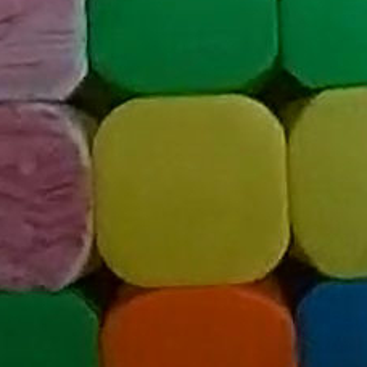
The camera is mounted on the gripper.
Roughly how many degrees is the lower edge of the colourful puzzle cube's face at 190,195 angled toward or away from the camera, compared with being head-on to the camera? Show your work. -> Normal (right, down, forward): (-0.03, 0.05, -1.00)
Result: 4° away
